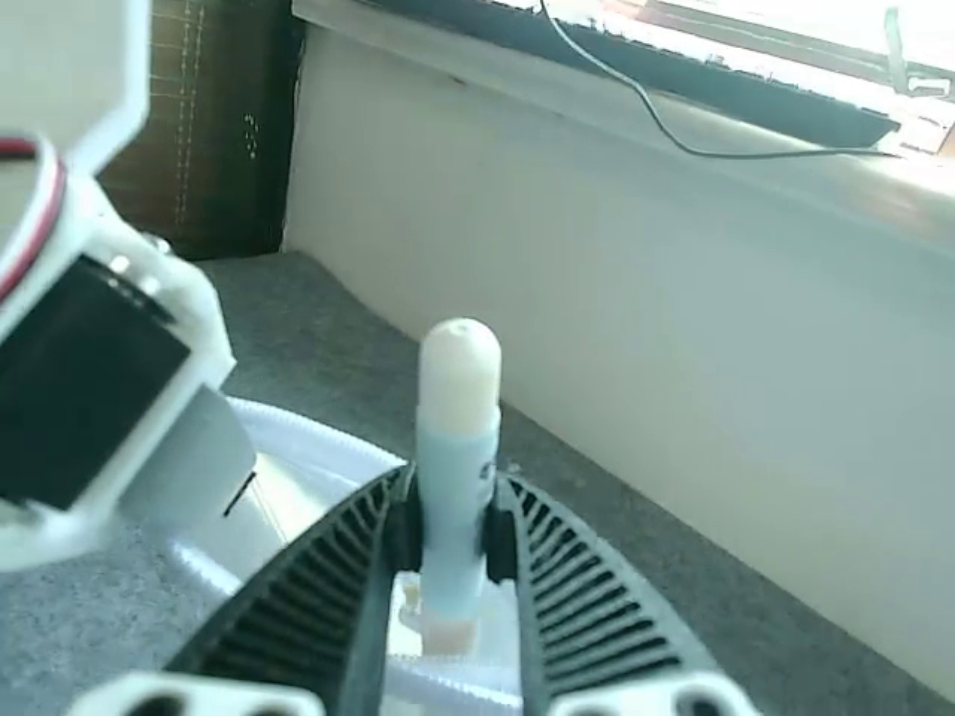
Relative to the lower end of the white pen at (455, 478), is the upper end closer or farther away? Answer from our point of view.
closer
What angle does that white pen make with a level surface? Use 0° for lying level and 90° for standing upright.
79°
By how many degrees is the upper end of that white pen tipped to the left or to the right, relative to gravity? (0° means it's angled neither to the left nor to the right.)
11° to the left
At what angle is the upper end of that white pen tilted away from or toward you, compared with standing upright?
3° away from me
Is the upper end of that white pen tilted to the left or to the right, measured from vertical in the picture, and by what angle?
2° to the right
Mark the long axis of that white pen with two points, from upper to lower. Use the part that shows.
(461, 319) and (449, 653)
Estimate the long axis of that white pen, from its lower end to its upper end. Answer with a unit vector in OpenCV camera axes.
[0.04, -0.91, -0.41]
